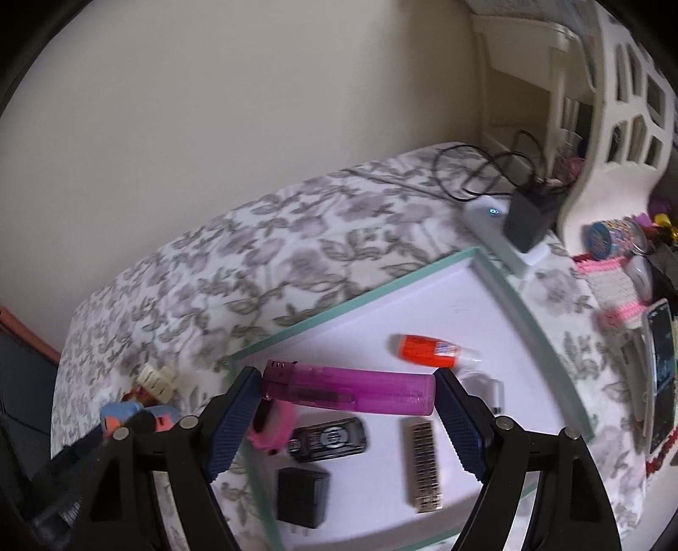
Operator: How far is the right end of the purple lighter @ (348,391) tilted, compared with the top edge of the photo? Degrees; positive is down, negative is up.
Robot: 7
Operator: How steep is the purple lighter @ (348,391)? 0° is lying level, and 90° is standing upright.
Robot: 8°
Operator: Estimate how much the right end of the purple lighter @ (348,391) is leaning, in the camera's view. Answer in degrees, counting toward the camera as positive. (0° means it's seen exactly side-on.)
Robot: 7
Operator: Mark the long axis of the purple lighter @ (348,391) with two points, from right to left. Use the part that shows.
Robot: (434,398) and (263,377)
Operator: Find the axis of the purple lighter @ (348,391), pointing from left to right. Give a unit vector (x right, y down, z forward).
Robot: (0.98, 0.06, -0.19)
